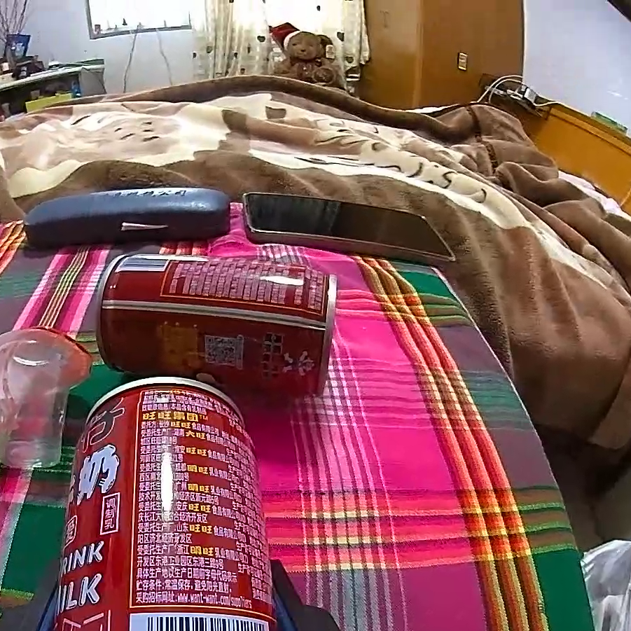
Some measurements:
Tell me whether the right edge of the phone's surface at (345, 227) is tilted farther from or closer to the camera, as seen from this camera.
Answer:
Farther
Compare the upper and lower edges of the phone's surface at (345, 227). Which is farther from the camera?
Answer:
Upper
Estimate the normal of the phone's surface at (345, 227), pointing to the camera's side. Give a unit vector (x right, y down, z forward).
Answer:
x=0.18, y=-0.76, z=-0.63
